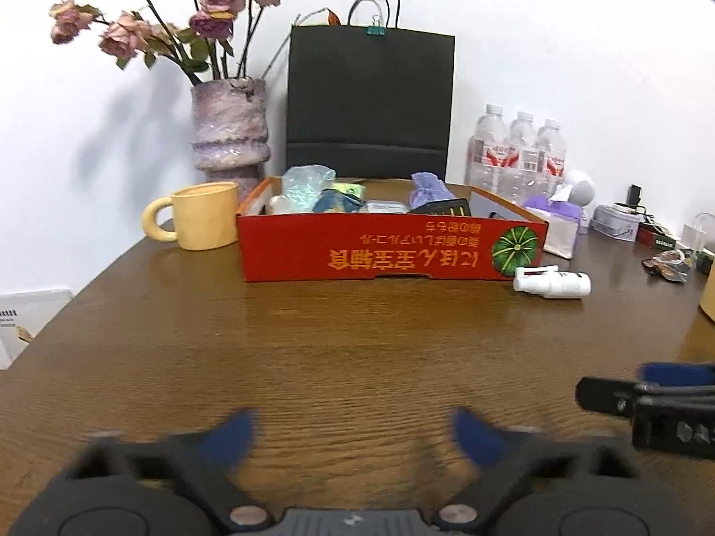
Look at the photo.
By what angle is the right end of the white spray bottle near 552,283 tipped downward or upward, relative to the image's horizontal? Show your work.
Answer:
Ends: right 591,288; left 512,278
Result: 7° down.
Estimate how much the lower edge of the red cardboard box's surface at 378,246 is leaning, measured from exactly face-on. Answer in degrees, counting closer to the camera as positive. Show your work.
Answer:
Normal (right, down, forward): (0.11, 0.46, -0.88)
Result: -24
